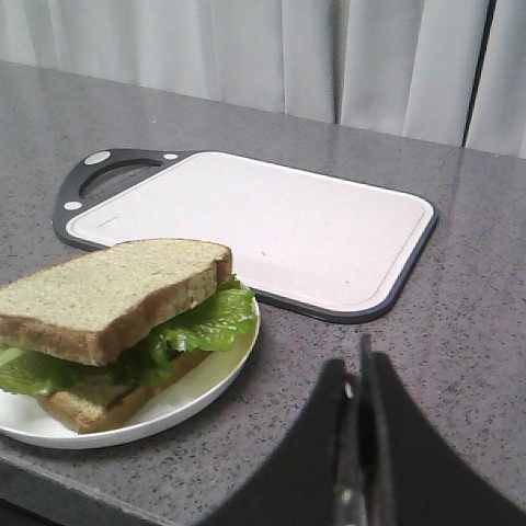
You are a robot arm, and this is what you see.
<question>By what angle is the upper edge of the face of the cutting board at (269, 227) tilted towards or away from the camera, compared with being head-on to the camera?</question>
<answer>61° away</answer>
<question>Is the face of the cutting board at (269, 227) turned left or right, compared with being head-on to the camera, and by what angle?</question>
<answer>1° right</answer>
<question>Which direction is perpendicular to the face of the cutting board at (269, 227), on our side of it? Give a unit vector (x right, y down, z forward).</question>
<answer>[0.00, -0.84, -0.54]</answer>
